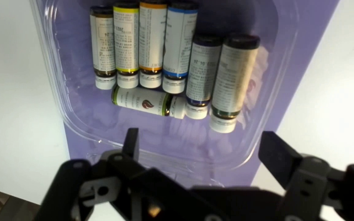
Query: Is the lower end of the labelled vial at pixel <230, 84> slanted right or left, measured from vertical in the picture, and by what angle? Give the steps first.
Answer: Ends: lower <219, 132>; upper <243, 33>
Result: Left by 14°.
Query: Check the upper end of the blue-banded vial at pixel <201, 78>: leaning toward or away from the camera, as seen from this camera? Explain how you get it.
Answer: Ends: upper <207, 34>; lower <195, 119>
Axis, lower to upper (right, down, forward): (0.07, -0.85, -0.53)
Result: Toward.
